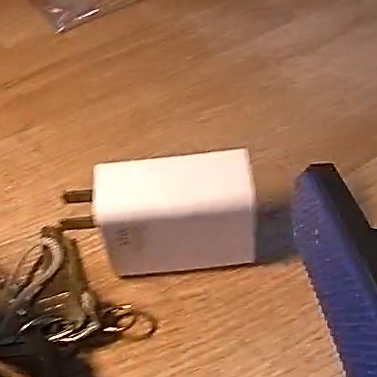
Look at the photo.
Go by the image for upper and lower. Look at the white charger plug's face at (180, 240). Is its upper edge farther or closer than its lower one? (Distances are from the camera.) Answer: closer
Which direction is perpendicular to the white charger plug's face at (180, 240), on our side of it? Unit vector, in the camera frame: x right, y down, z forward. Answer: x=0.07, y=0.77, z=-0.64
